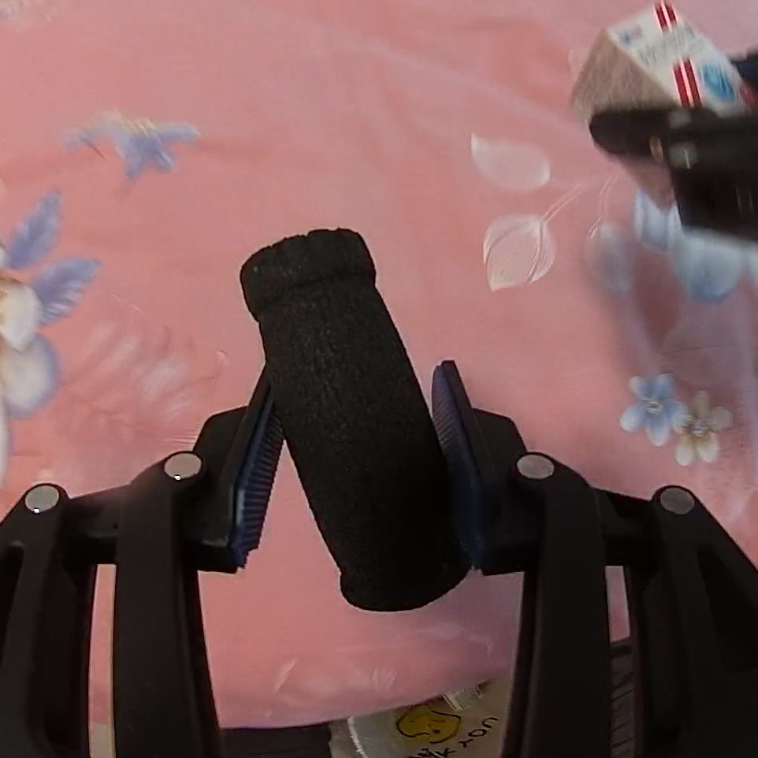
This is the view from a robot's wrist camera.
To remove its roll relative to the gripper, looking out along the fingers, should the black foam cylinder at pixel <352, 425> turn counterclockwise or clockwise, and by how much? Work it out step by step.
Ends: upper <294, 237>; lower <416, 608>
Axis, lower to upper (right, down, forward): [-0.31, -0.94, 0.10]
Fingers: [-0.04, -0.50, 0.87]
Result: turn it CW by 22°
